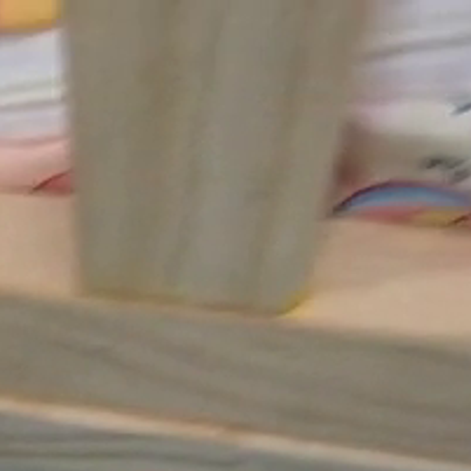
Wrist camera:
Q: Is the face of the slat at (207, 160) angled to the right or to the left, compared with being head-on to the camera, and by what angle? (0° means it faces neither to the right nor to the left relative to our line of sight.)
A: Left by 9 degrees
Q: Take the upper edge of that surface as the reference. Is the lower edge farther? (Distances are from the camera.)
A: Yes
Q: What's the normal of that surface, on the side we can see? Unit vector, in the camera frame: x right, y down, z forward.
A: x=-0.11, y=0.73, z=-0.67
